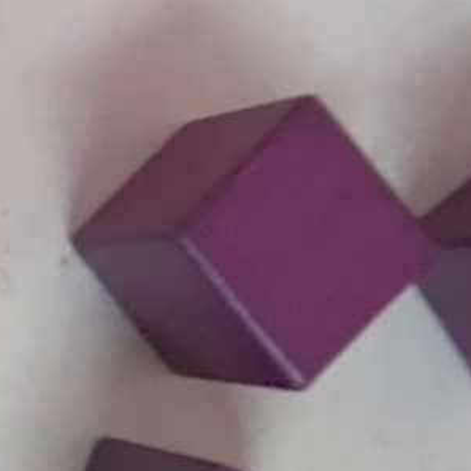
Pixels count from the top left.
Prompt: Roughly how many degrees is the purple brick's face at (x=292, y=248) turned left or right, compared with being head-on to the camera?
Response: right by 36°

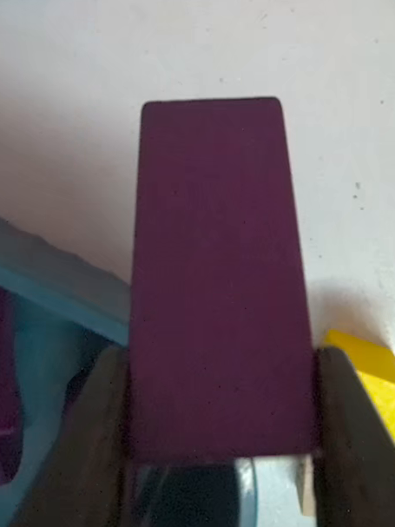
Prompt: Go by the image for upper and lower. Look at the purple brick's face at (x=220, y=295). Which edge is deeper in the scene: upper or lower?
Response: the upper edge

